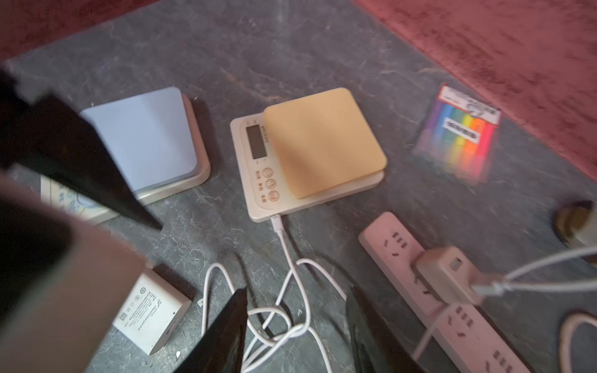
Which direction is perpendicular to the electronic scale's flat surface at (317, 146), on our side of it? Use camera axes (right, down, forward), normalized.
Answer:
(0.07, -0.36, -0.93)
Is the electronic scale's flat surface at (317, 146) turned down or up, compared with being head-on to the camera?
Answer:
Up.
